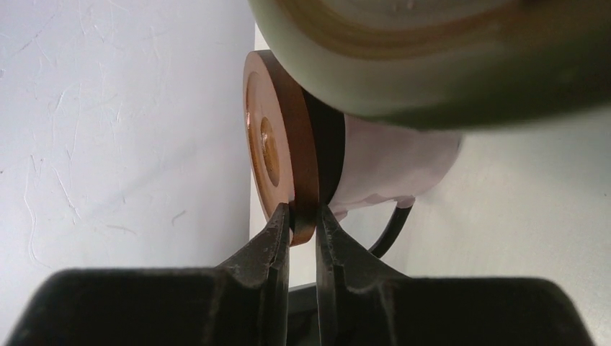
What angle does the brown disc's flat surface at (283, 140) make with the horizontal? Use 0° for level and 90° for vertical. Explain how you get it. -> Normal (right, down, forward): [-0.93, 0.19, -0.30]
Up: [-0.88, 0.09, -0.47]
Result: 12°.
